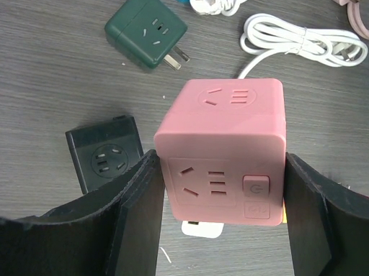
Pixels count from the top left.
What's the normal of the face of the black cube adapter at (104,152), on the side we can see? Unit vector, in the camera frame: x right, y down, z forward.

(0.21, 0.10, -0.97)

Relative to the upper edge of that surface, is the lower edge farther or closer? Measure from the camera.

Farther

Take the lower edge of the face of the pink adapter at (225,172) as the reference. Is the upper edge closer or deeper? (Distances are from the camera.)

Closer

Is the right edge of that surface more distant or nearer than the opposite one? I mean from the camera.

Nearer

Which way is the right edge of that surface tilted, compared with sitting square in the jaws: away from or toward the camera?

Toward

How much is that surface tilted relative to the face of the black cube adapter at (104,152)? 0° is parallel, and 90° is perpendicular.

38°

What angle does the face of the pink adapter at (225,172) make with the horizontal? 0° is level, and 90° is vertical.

38°

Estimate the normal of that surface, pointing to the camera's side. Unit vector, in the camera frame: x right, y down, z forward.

(-0.27, 0.51, -0.81)

